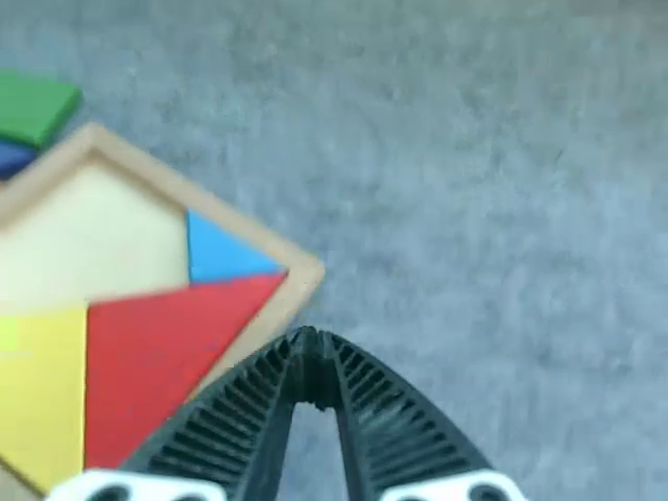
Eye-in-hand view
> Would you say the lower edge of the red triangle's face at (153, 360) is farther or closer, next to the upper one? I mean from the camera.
closer
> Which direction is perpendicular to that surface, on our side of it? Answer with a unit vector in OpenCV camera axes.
(0.08, -0.46, -0.89)
